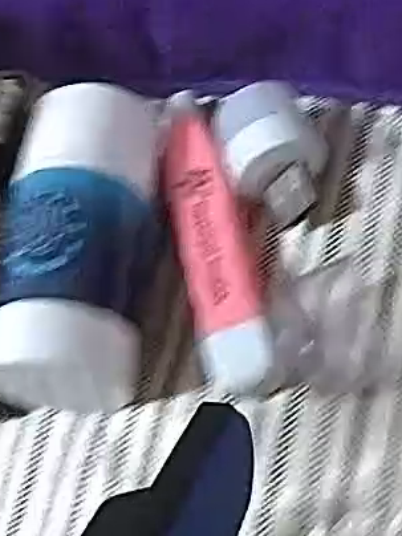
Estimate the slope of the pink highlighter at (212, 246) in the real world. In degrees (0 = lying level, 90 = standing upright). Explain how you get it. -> Ends: upper (179, 96); lower (251, 395)
Axis, lower to upper (right, down, forward): (-0.19, -0.83, 0.53)
Up: (-0.39, -0.45, -0.80)
Result: 2 deg
